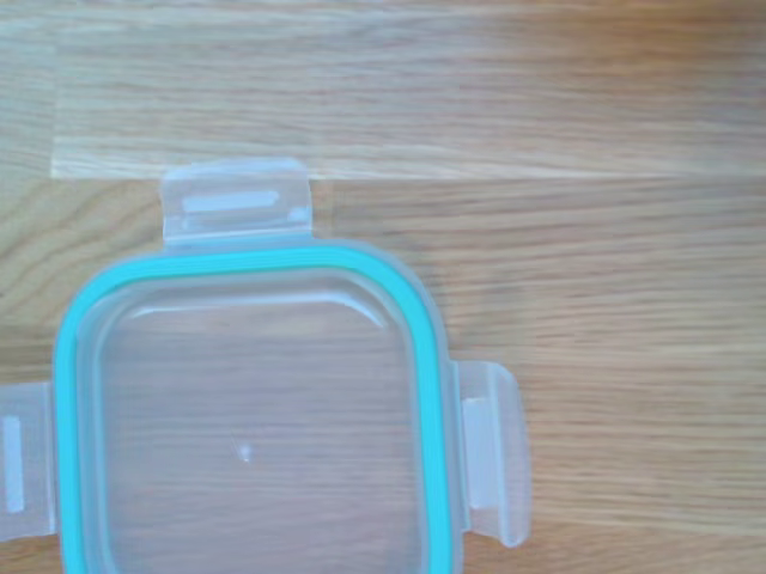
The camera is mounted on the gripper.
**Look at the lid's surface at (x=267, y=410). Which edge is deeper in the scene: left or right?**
The left edge.

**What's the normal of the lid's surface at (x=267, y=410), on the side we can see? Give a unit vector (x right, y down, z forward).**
[-0.19, -0.06, -0.98]

